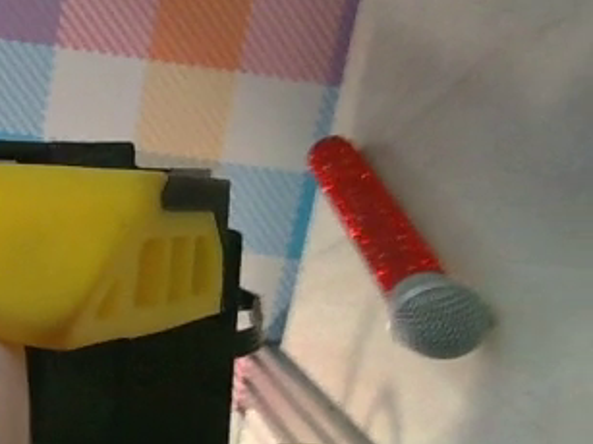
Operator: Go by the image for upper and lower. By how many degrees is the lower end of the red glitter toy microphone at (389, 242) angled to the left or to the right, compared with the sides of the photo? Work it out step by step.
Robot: Ends: lower (462, 354); upper (321, 140)
Result: 33° right
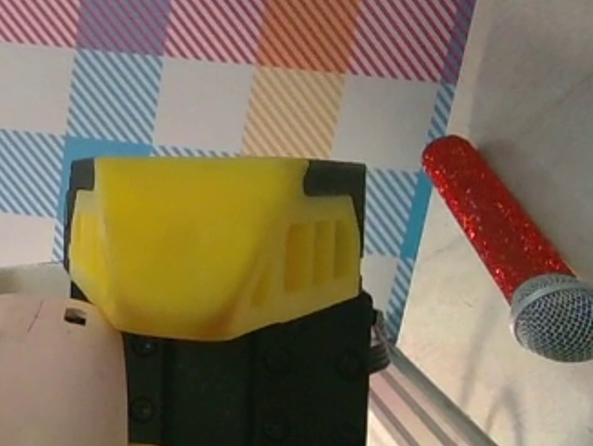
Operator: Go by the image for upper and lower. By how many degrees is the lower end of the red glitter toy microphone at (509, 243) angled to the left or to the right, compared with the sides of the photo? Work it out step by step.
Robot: Ends: lower (587, 361); upper (440, 137)
Result: 33° right
